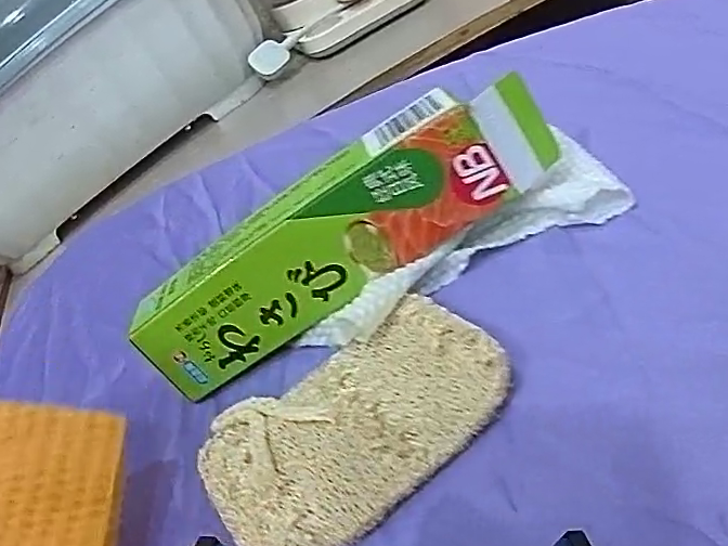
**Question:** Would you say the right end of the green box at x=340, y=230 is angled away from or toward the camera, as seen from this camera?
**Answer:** toward the camera

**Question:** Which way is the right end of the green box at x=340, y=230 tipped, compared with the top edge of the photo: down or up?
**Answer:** up

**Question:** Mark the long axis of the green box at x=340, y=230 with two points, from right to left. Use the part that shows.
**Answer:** x=538, y=106 and x=149, y=366

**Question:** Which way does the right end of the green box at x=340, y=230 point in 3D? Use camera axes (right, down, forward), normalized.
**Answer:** x=0.82, y=-0.54, z=-0.17

